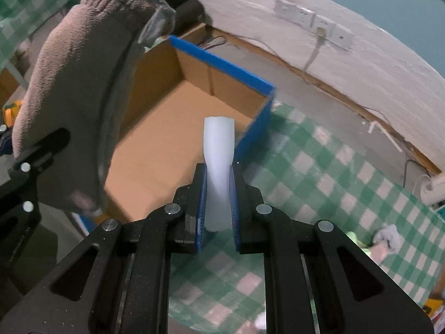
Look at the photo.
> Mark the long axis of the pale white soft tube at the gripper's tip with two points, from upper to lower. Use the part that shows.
(220, 116) and (217, 231)
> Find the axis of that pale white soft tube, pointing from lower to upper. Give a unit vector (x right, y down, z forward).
(0.03, -1.00, -0.03)
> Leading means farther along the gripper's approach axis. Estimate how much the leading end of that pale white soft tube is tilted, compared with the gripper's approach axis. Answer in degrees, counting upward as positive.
63
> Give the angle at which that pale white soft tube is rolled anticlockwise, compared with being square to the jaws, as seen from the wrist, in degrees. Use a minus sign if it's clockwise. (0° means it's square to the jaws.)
-2
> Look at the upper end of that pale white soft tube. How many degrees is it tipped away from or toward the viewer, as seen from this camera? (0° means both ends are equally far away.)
toward by 4°
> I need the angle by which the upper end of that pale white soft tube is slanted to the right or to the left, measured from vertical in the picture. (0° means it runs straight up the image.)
right by 2°
